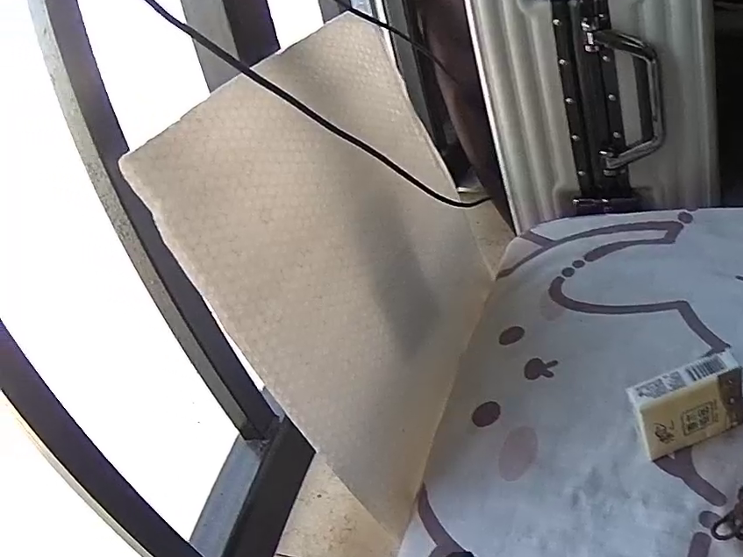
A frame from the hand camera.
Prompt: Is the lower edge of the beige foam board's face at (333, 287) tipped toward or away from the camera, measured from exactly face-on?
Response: toward

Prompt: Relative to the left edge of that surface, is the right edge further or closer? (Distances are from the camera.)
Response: further

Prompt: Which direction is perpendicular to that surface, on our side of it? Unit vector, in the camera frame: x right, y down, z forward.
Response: [0.77, -0.18, -0.61]

